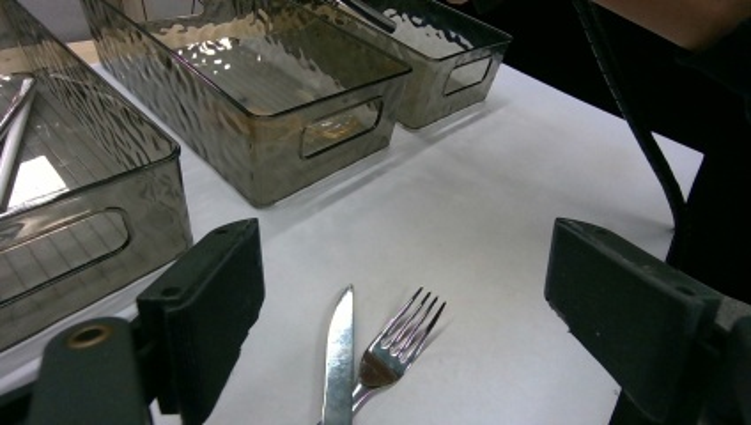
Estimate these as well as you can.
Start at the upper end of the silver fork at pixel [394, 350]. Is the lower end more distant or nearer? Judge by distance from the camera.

Nearer.

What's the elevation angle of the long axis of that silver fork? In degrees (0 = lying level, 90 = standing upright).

2°.

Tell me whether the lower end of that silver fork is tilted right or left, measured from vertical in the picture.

Left.

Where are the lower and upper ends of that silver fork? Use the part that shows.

[350, 409] and [434, 295]

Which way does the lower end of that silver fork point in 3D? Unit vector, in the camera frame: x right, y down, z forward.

[-0.55, 0.47, -0.69]

